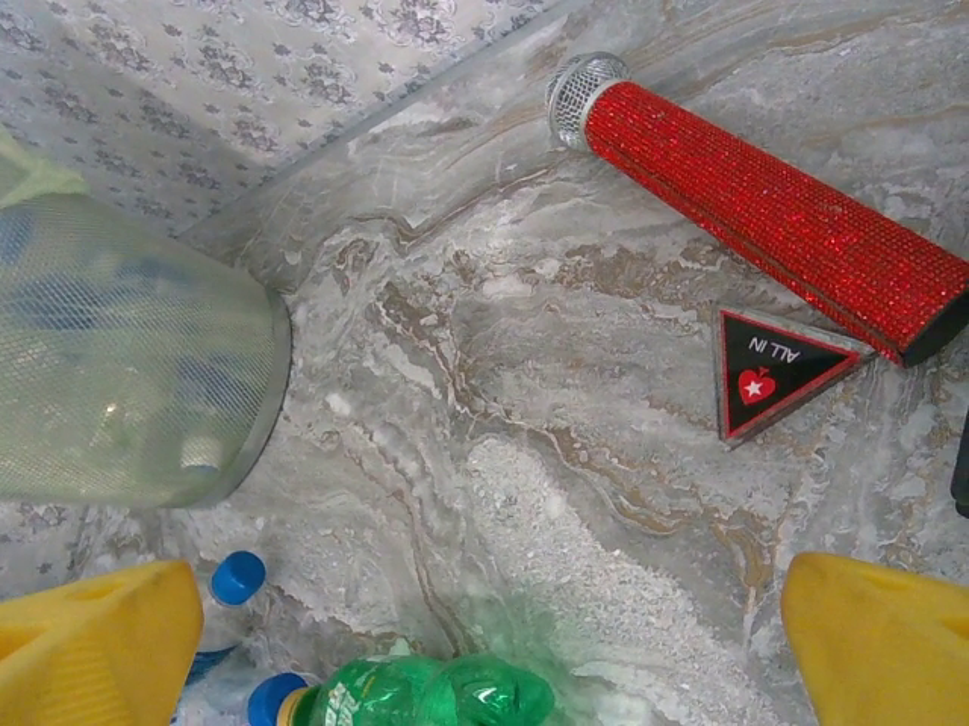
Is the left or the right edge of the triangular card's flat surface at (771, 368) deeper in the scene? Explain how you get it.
Normal (right, down, forward): [-0.64, -0.27, -0.72]
Result: Left
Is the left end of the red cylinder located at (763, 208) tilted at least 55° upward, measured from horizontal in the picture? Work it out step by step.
Ends: left (594, 100); right (957, 333)
Result: Nope
